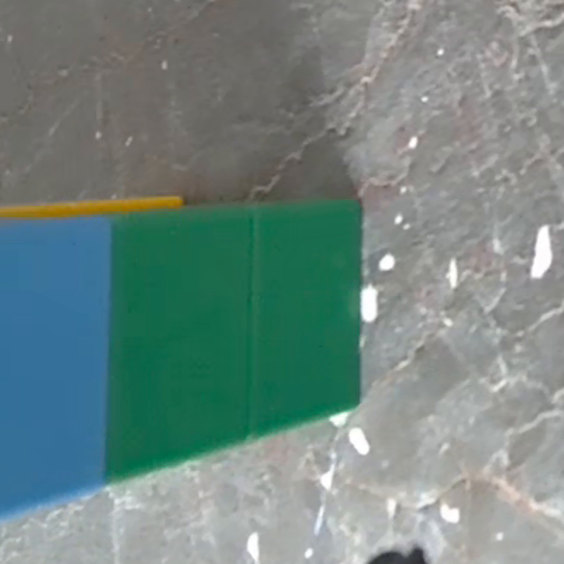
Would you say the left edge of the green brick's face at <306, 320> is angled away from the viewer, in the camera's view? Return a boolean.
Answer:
False
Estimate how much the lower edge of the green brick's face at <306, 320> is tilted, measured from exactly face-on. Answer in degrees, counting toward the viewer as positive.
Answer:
-6
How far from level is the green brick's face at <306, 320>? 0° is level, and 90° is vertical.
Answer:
80 degrees
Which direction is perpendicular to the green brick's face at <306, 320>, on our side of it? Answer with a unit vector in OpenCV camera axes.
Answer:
(0.45, 0.07, -0.89)
